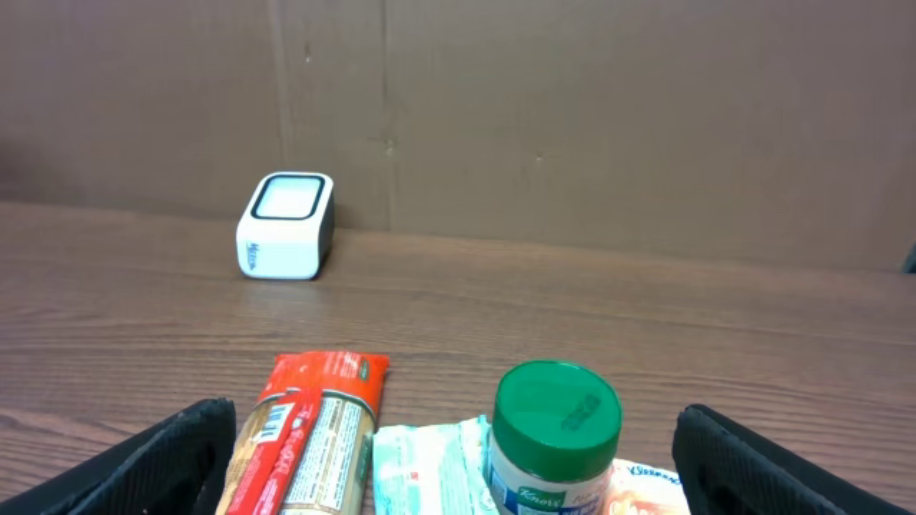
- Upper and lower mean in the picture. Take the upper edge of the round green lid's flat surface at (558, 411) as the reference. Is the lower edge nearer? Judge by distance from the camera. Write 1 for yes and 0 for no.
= 1
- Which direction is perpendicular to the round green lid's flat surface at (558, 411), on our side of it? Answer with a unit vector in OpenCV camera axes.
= x=0.01, y=-0.85, z=-0.53
